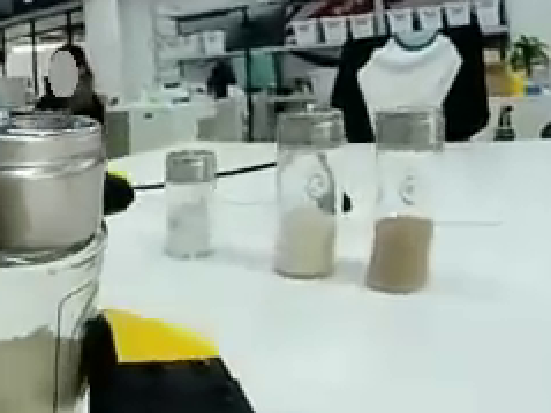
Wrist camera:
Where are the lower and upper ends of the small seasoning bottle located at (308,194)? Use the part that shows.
(305,278) and (305,111)
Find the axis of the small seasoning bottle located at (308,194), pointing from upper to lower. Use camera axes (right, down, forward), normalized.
[0.03, 0.97, 0.23]
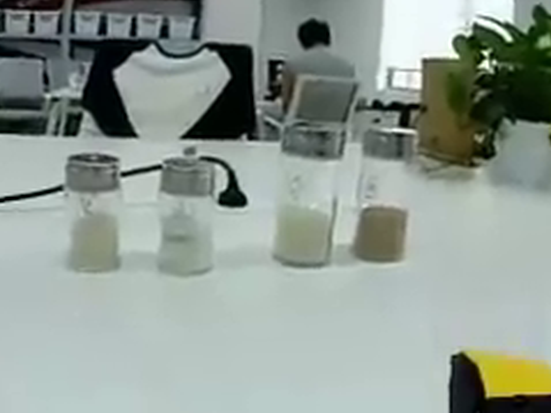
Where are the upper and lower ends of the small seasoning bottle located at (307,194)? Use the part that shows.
(311,123) and (302,265)
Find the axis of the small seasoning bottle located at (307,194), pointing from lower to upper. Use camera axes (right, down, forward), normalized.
[0.05, -0.97, -0.25]
